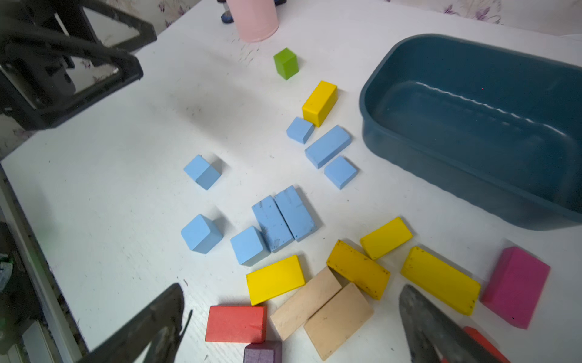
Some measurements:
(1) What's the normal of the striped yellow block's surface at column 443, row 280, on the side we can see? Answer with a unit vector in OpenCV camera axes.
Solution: x=-0.19, y=-0.39, z=-0.90
